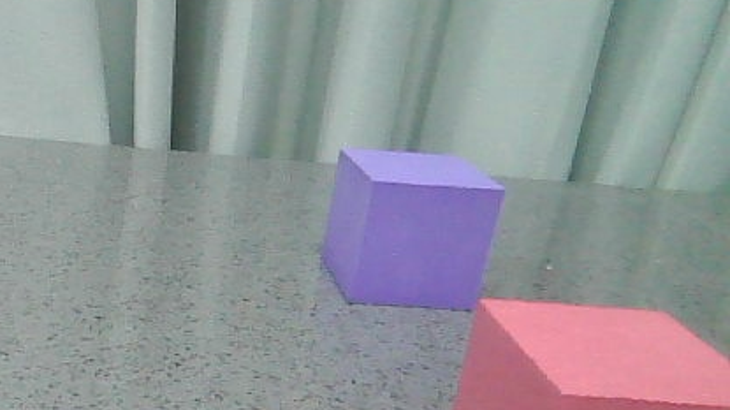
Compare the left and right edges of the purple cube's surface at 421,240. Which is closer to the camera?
left

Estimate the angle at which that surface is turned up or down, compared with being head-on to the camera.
22° down

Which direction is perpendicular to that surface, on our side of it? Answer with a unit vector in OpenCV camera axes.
x=0.24, y=0.32, z=-0.92

